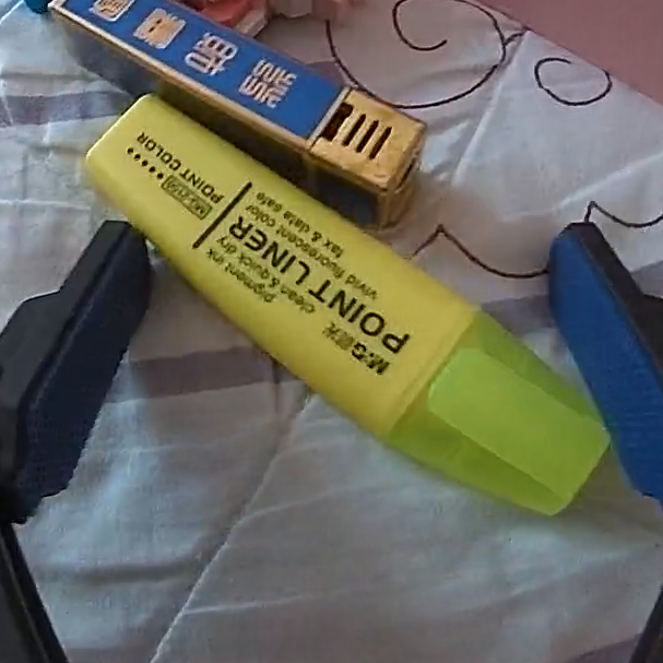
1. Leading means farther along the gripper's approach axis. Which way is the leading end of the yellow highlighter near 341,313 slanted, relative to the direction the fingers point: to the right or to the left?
To the left
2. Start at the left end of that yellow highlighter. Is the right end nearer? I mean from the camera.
Yes
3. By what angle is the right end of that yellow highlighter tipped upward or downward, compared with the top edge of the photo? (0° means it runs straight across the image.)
Downward by 37 degrees
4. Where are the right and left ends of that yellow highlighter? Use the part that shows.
587,478 and 110,125
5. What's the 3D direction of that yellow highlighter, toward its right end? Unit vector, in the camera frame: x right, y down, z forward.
(0.77, 0.60, -0.21)
